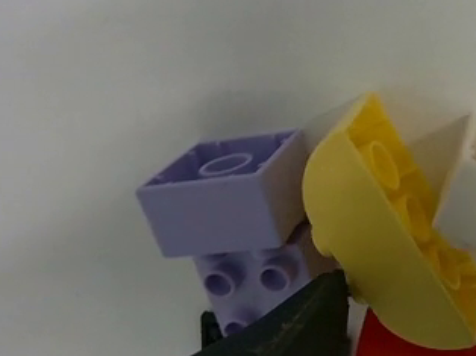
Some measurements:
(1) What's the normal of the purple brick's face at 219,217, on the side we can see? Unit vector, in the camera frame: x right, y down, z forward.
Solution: (-0.39, 0.38, -0.84)
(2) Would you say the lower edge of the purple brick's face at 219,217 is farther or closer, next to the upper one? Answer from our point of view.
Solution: farther
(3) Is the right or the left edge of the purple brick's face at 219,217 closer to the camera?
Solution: the right edge
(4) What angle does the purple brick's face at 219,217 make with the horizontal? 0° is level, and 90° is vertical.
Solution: 1°
